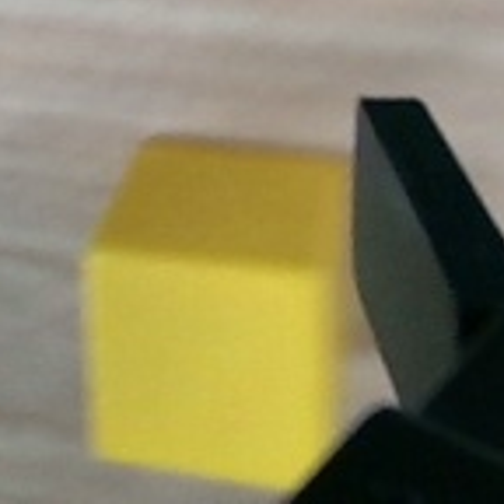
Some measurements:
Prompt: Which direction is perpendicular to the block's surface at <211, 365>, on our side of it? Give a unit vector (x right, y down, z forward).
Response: x=-0.16, y=0.55, z=-0.82

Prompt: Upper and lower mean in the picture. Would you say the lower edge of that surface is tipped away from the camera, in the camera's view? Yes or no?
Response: yes

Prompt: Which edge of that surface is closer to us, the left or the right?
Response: the right edge

